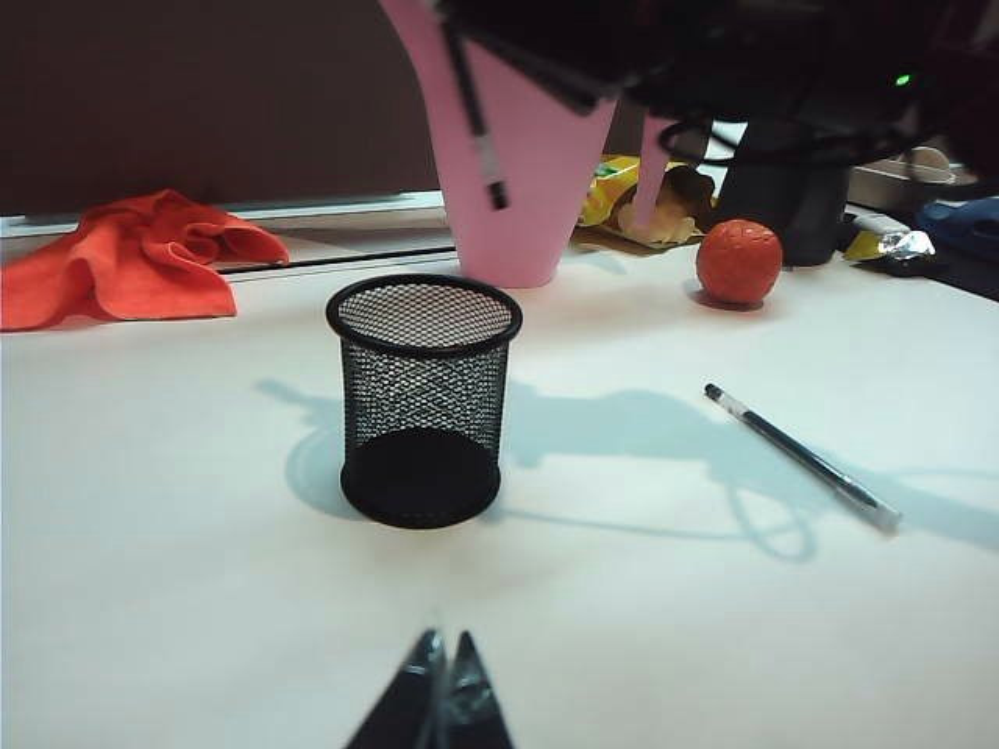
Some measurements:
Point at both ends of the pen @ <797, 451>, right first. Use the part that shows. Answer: <898, 525> and <706, 385>
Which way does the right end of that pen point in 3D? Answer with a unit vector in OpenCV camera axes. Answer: [0.43, 0.47, -0.78]
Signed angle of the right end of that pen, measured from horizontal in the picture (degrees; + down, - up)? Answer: 36
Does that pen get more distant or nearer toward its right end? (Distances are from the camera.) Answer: nearer
